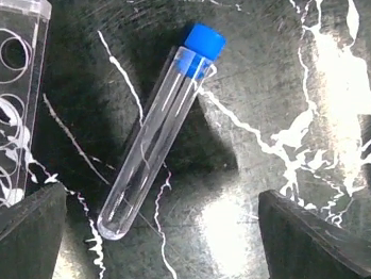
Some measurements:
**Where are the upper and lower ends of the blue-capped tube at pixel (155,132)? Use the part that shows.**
(205,25) and (106,239)

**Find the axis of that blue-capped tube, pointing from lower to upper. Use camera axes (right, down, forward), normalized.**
(0.43, -0.89, -0.16)

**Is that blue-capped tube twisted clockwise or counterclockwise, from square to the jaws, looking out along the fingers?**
Clockwise.

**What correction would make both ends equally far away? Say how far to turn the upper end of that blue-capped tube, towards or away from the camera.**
Turn it 11 deg away from the camera.

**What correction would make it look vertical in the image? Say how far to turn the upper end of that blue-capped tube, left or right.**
Turn it 25 deg left.

